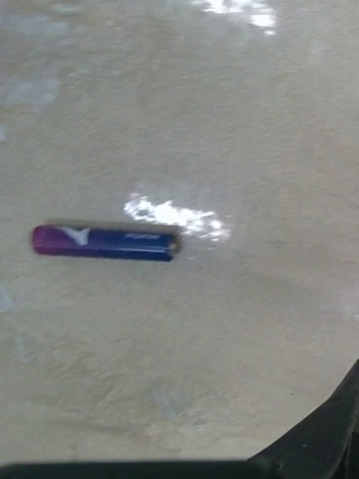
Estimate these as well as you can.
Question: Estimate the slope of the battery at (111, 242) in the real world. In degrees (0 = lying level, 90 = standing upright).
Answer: 2 deg

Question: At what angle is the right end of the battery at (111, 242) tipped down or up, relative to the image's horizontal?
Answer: Down by 3 deg

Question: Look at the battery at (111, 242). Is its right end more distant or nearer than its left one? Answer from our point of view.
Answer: Nearer

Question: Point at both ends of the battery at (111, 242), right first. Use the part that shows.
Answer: (180, 246) and (31, 239)

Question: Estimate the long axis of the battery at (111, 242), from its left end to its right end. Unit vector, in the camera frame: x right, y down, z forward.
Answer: (0.98, 0.03, -0.20)

